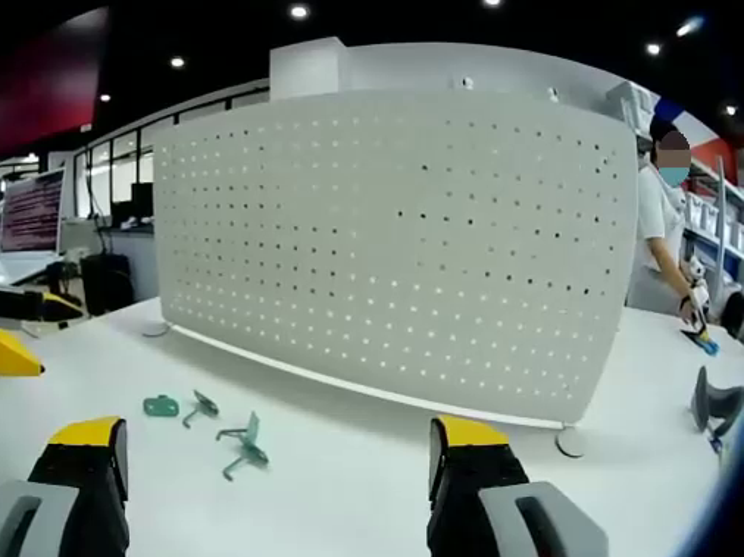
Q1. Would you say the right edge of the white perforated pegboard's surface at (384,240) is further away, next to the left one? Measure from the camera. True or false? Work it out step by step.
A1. Normal (right, down, forward): (-0.26, 0.22, -0.94)
Result: false

